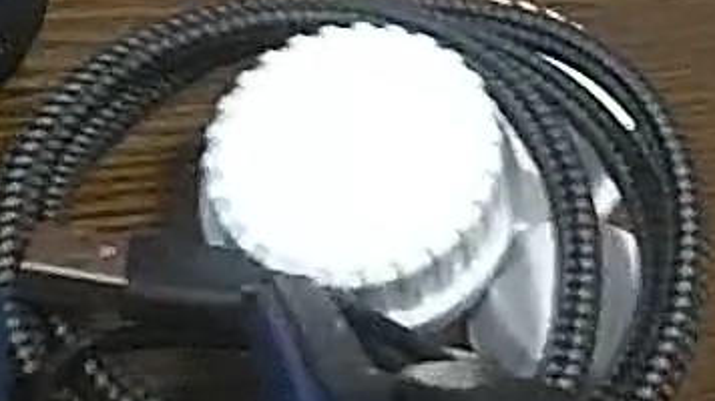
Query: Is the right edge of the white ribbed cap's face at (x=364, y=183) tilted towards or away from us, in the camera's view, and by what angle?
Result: 3 deg away from us
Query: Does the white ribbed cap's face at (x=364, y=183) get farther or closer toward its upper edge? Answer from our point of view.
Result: farther
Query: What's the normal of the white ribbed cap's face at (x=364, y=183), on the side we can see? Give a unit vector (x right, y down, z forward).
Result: x=0.03, y=-0.62, z=-0.79
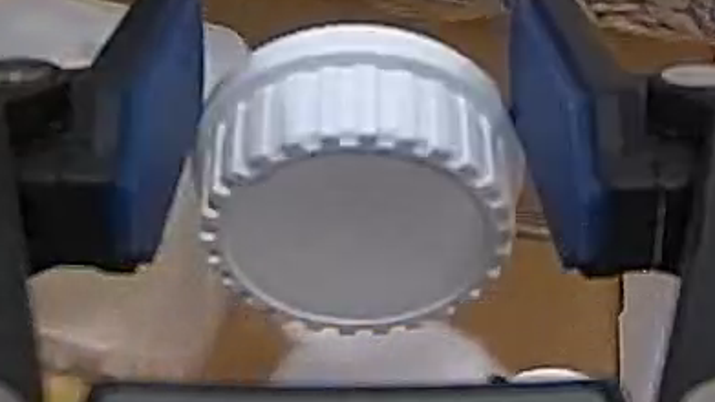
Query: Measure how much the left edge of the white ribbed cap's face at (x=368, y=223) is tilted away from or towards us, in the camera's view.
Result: 1 deg away from us
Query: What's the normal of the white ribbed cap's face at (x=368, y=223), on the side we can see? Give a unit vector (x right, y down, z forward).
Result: x=-0.02, y=0.61, z=-0.79
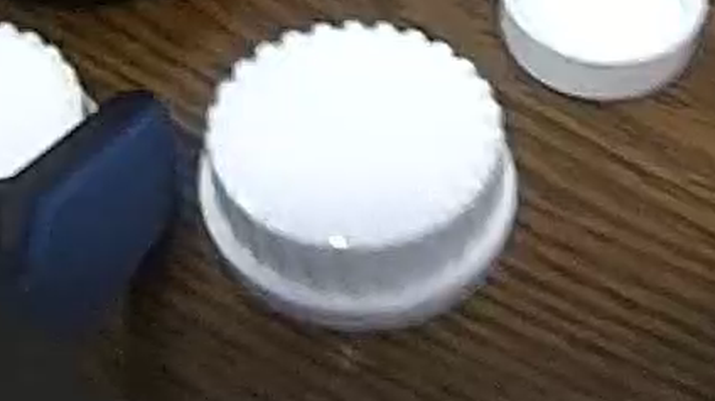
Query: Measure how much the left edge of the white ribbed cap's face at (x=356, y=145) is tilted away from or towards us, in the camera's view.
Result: 1 deg towards us
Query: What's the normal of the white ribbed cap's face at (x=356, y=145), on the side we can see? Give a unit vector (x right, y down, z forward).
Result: x=0.01, y=-0.59, z=-0.81
